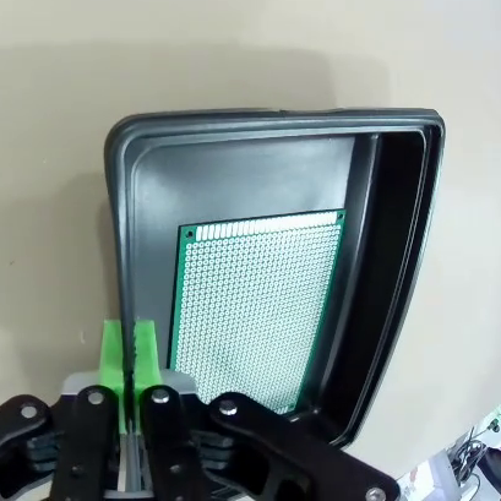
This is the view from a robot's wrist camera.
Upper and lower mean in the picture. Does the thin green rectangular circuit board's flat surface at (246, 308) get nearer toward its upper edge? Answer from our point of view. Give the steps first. Normal (right, down, forward): x=0.47, y=0.42, z=-0.77
Result: Yes.
